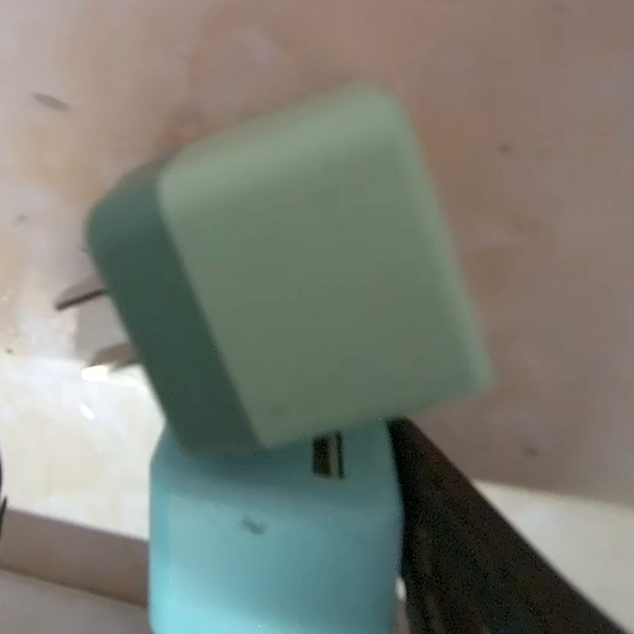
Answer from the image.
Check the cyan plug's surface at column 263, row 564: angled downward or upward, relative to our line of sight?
Down.
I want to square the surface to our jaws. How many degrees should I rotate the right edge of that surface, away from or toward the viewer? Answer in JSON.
{"turn": "away", "degrees": 11}
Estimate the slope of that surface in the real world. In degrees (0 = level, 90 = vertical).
9°.
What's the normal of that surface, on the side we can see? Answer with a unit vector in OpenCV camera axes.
(0.05, 0.39, -0.92)
